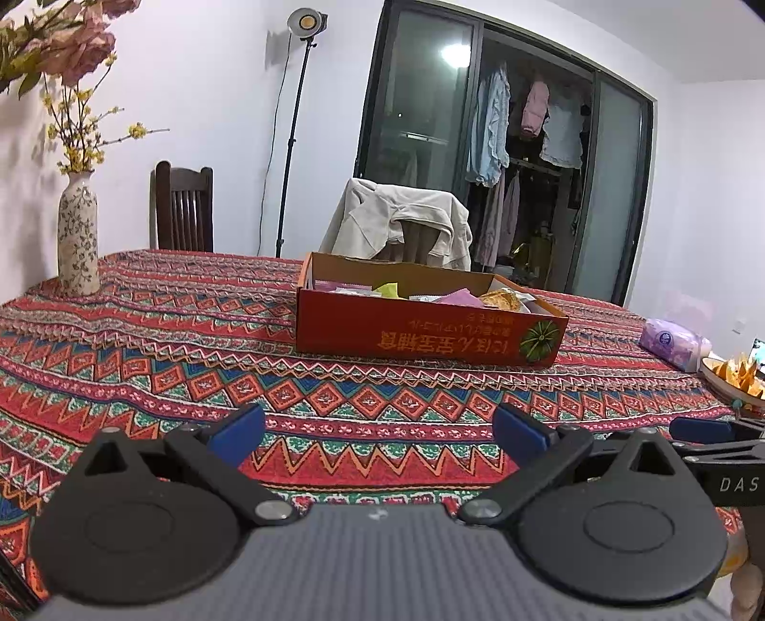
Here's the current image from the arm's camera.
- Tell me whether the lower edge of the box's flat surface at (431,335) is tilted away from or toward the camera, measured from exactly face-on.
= away from the camera
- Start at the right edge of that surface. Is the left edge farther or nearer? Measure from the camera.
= nearer
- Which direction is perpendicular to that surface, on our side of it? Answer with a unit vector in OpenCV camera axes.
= (0.14, 0.38, -0.92)
